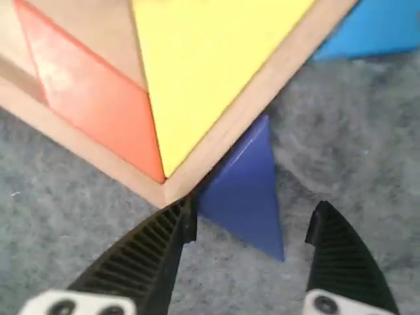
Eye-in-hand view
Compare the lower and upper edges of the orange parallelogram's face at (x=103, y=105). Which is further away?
The lower edge.
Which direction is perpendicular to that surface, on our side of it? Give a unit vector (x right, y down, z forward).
(0.02, 0.35, -0.94)
